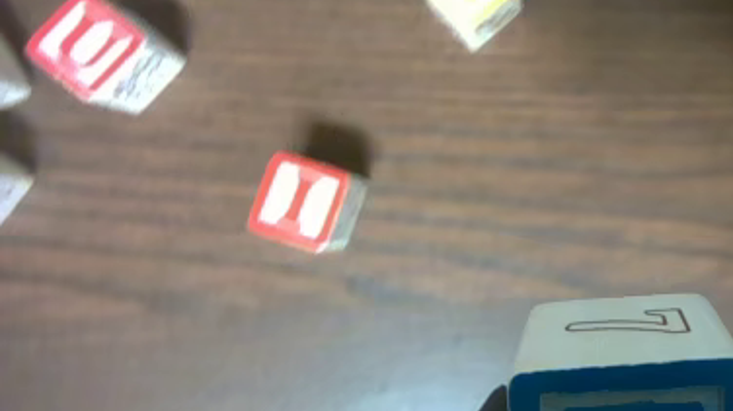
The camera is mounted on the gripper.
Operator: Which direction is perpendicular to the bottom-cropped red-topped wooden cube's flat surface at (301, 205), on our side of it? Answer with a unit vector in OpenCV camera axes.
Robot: (-0.24, -0.03, -0.97)
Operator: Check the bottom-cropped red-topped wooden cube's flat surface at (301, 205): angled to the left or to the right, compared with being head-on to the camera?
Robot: Left.
